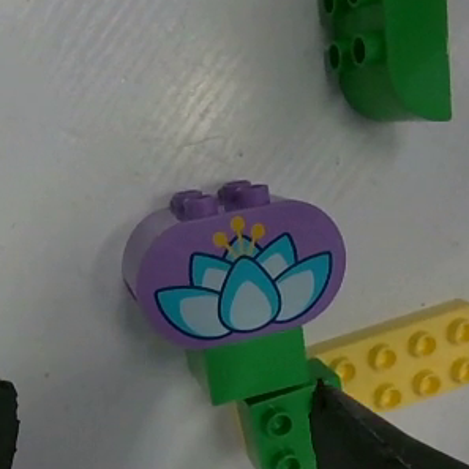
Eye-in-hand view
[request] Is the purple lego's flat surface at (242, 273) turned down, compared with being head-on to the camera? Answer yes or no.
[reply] yes
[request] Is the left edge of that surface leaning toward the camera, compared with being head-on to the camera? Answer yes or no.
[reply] yes
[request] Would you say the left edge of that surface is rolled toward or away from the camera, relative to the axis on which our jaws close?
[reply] toward the camera
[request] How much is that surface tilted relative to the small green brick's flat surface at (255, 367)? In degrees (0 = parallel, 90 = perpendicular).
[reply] 1°
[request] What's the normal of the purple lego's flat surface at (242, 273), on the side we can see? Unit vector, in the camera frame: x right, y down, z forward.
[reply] (0.29, 0.14, -0.95)
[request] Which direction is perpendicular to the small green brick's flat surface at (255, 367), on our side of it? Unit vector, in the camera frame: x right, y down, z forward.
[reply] (0.27, 0.14, -0.95)
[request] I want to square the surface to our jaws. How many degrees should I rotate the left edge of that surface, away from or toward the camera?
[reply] turn it away from the camera by 12°
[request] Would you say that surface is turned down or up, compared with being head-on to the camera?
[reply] down
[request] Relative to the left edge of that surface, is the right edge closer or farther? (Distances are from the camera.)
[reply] farther
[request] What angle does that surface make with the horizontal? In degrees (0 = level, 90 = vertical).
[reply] 2°
